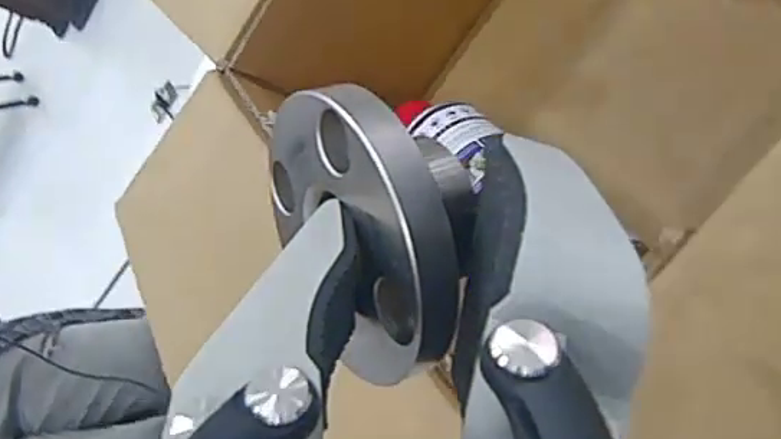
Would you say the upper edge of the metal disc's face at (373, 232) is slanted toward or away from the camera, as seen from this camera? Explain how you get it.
Normal (right, down, forward): [-0.82, 0.22, -0.53]
Result: toward
